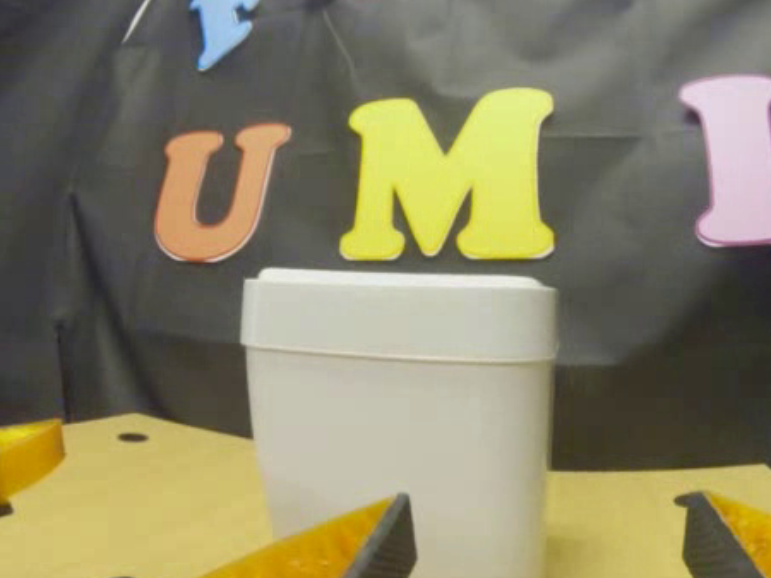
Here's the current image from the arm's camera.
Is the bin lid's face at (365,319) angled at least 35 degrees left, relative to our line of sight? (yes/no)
No.
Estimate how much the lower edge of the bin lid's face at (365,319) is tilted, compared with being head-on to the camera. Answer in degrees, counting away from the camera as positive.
4
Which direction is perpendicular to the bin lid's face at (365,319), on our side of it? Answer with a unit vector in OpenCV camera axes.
x=-0.31, y=0.00, z=-0.95
